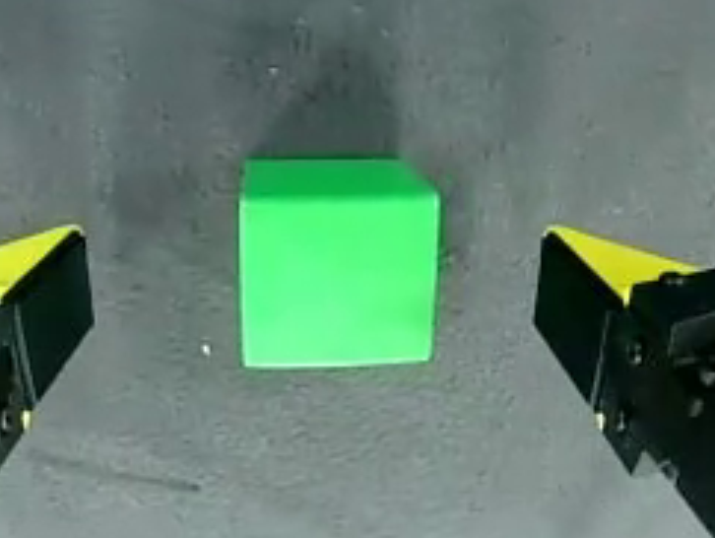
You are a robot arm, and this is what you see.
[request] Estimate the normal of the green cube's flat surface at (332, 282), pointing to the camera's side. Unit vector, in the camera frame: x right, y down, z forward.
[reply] (0.10, 0.33, -0.94)
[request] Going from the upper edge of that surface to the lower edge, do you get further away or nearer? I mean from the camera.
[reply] Further away
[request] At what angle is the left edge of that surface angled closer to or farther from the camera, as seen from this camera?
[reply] 4 degrees closer
